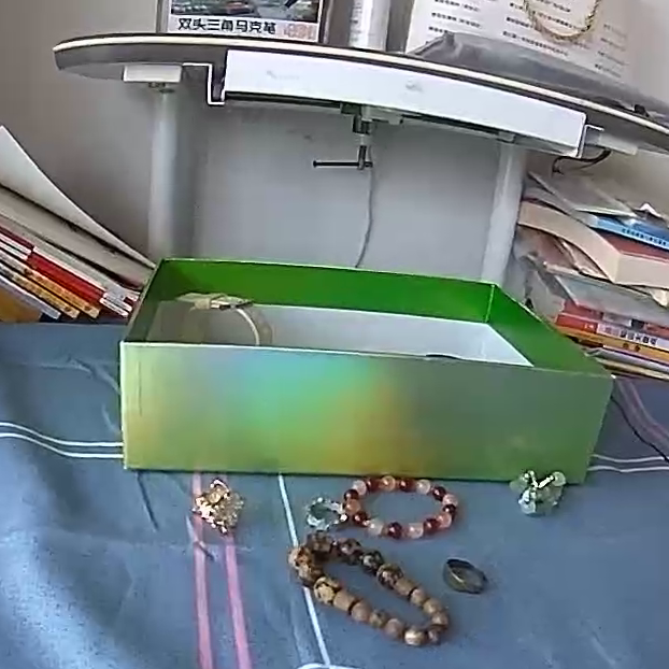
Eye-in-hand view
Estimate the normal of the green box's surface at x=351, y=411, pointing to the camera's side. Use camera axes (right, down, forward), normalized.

[0.15, 0.32, -0.94]

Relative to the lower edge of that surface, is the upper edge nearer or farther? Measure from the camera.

nearer

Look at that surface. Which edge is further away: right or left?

the right edge

